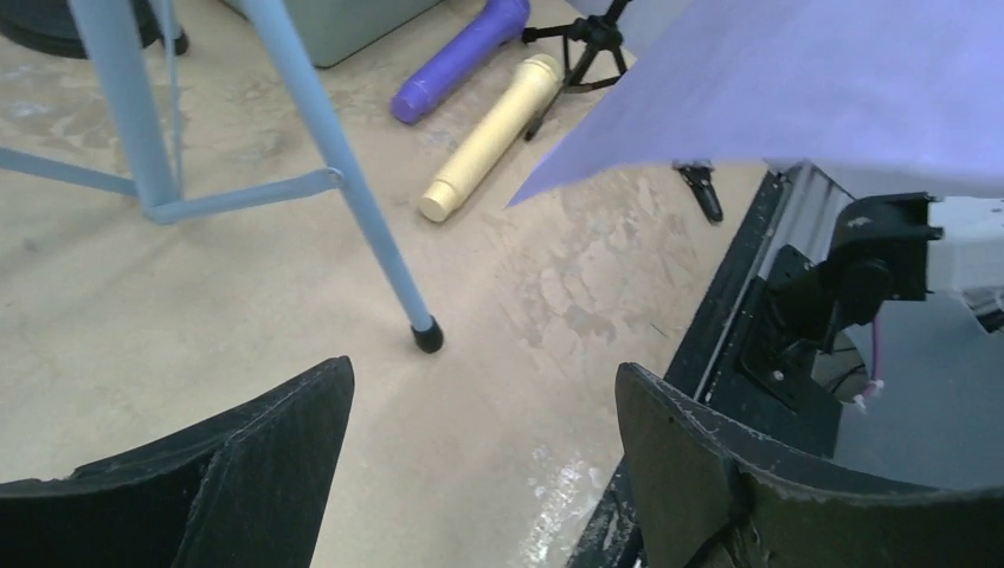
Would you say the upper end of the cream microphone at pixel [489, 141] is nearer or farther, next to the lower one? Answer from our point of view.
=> farther
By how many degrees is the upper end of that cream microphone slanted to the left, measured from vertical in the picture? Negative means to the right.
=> -39
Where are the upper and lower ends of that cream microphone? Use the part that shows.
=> [554, 59] and [427, 218]
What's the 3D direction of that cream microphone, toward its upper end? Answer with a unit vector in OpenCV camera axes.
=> x=0.44, y=-0.72, z=0.54
